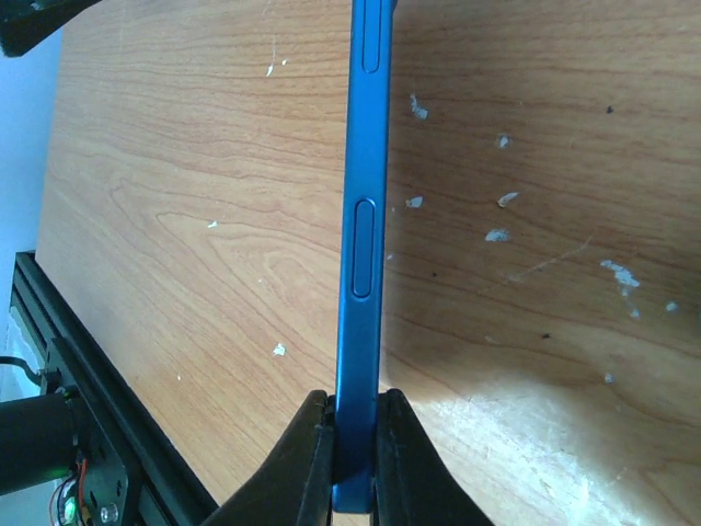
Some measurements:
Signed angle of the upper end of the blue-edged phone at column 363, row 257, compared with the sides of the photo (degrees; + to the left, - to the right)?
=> -2
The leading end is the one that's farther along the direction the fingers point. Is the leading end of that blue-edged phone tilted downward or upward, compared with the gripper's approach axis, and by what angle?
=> upward by 60 degrees
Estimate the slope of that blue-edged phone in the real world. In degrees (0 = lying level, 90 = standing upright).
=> 2 degrees
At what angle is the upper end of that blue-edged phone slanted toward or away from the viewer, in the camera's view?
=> away from the viewer by 4 degrees
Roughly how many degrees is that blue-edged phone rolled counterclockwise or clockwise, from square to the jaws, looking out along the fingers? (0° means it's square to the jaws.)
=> clockwise by 3 degrees
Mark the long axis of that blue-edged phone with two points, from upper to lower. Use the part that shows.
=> column 373, row 0 and column 353, row 512
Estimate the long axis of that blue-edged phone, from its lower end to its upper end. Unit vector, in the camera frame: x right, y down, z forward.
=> (0.04, -1.00, 0.03)
